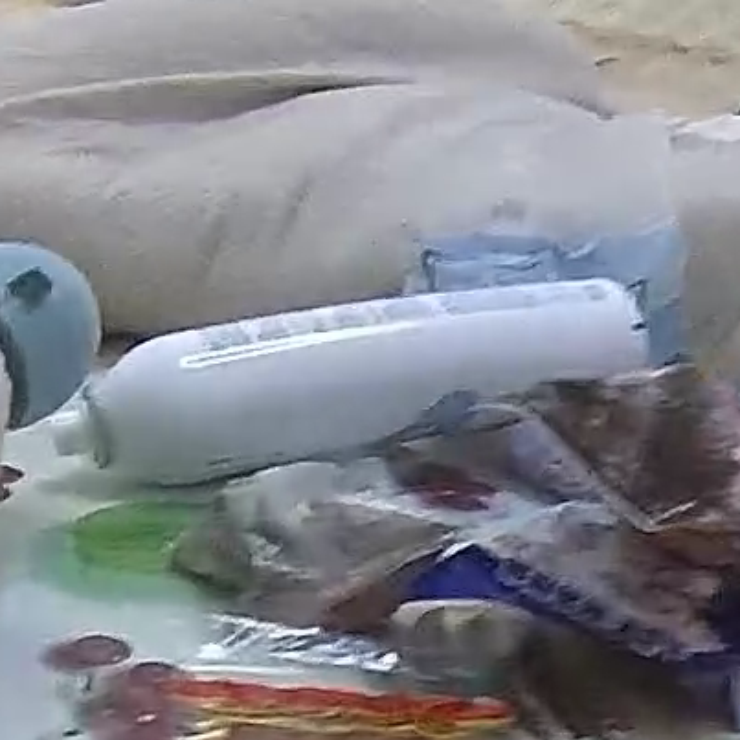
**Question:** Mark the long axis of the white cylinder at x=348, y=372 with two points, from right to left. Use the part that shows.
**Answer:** x=641, y=313 and x=60, y=454

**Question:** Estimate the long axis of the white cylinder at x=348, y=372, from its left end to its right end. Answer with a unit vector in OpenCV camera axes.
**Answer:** [0.91, -0.23, 0.34]

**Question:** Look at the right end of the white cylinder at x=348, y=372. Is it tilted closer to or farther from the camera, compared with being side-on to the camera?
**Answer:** farther from the camera

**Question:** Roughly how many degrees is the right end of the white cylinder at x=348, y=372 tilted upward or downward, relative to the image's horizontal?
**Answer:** upward by 14 degrees

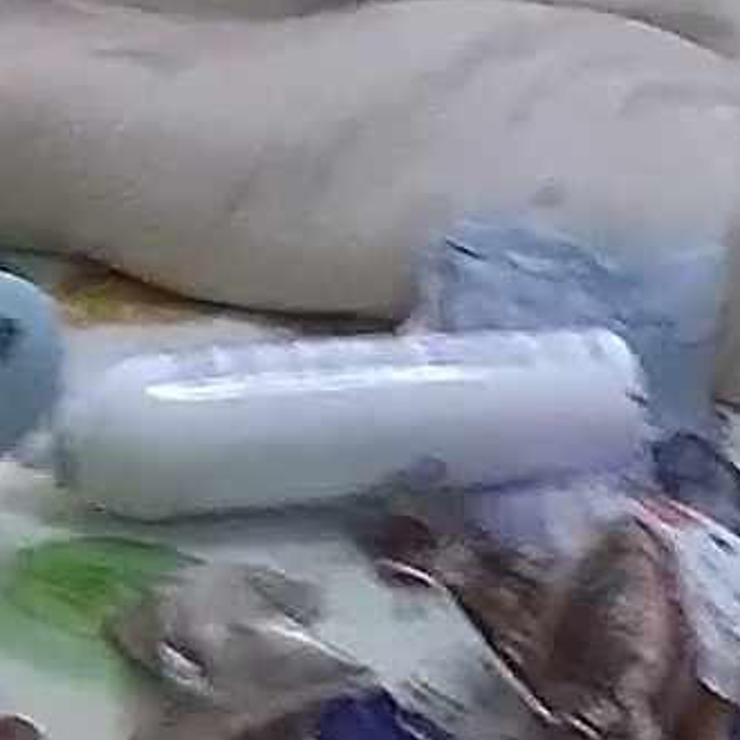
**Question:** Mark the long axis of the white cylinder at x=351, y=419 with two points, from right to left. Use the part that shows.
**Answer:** x=648, y=390 and x=56, y=457

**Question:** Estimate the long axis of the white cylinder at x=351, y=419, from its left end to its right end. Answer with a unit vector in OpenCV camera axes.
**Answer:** [0.96, -0.09, 0.27]

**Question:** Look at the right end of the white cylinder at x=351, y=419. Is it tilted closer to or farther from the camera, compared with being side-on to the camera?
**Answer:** farther from the camera

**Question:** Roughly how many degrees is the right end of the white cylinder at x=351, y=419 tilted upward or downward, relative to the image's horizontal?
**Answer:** upward by 6 degrees

